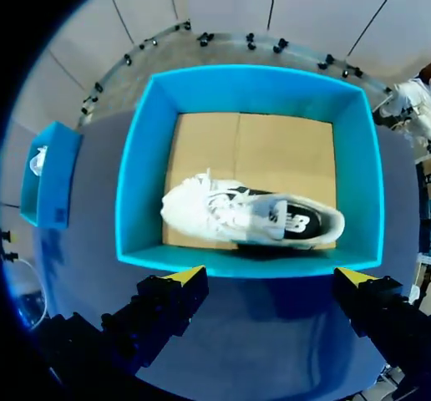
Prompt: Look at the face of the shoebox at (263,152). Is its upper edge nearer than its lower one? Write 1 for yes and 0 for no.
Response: 0

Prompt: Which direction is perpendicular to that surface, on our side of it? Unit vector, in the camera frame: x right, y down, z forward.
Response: x=-0.18, y=-0.09, z=-0.98

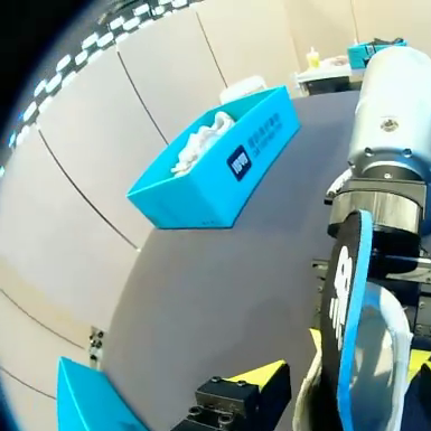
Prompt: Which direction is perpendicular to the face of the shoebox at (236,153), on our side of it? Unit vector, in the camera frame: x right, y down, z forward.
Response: x=0.67, y=-0.01, z=-0.75

